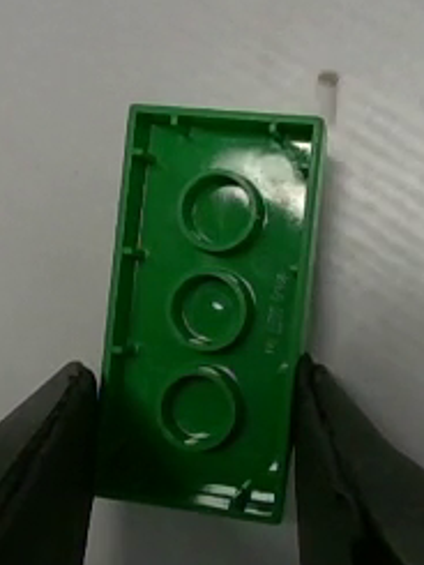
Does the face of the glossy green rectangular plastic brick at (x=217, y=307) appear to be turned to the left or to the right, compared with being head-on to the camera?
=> to the left
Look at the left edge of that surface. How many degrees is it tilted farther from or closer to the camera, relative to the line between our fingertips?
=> farther from the camera by 10 degrees
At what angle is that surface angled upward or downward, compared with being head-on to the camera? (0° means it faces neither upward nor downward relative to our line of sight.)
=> upward by 3 degrees
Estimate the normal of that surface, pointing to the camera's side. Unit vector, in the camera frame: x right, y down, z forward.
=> (-0.20, -0.07, -0.98)
